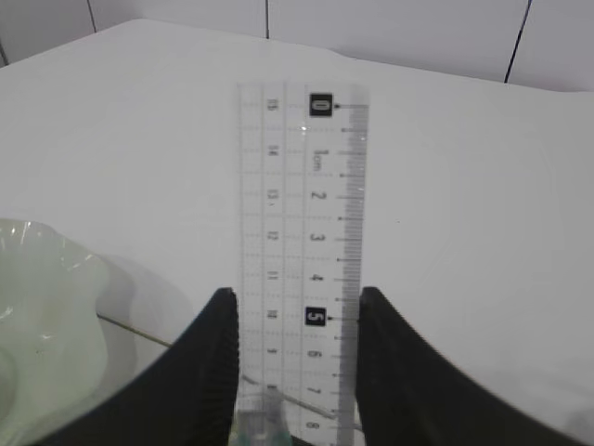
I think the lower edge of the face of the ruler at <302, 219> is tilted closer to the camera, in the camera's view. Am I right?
no

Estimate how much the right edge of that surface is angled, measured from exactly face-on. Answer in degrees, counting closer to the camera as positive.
10

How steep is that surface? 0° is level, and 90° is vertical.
62°

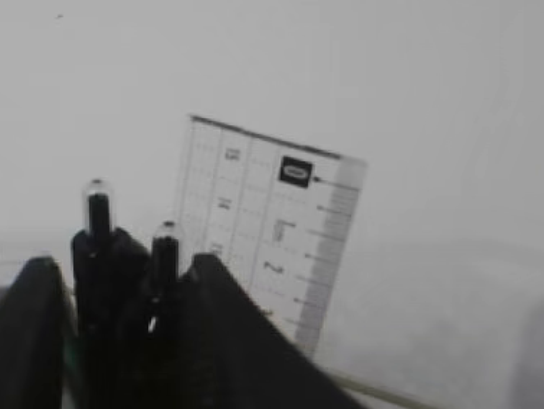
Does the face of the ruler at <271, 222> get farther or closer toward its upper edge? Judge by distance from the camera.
closer

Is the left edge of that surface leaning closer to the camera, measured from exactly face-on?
no

